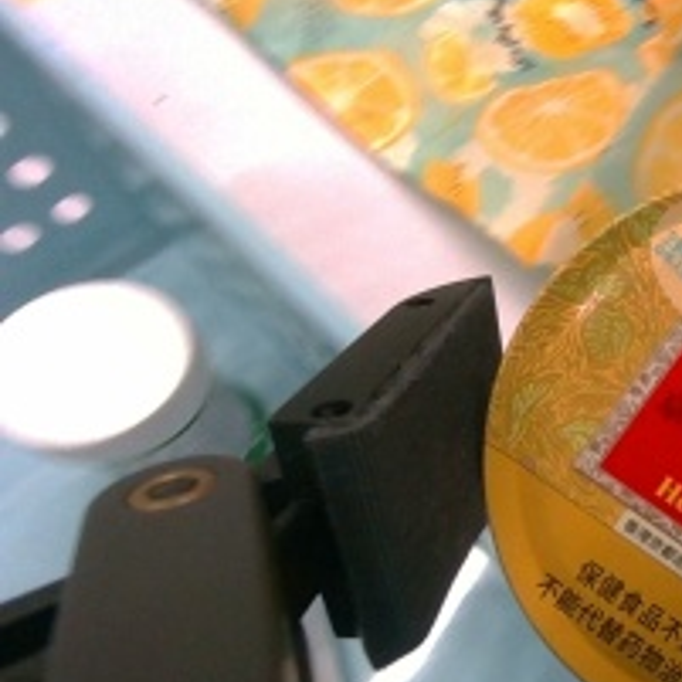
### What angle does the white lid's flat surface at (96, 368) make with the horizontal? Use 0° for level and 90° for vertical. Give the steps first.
Normal (right, down, forward): [-0.35, -0.40, -0.84]
Up: [-0.28, -0.41, -0.87]
Result: 4°

